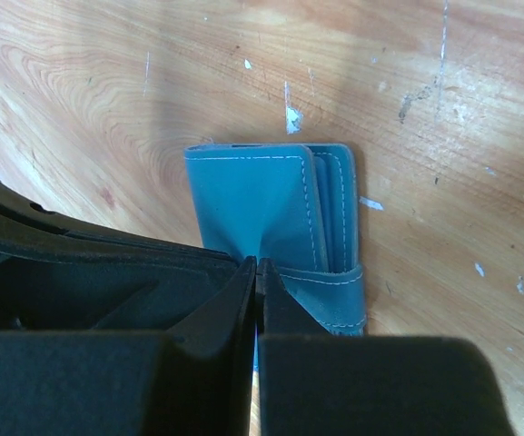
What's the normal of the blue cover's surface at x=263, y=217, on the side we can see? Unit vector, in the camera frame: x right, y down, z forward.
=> [-0.64, 0.31, -0.70]
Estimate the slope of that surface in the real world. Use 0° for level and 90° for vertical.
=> 3 deg
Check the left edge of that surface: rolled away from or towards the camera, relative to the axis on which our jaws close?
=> away from the camera
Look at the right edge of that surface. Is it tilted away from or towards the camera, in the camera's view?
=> towards the camera
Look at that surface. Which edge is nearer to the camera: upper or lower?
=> the upper edge
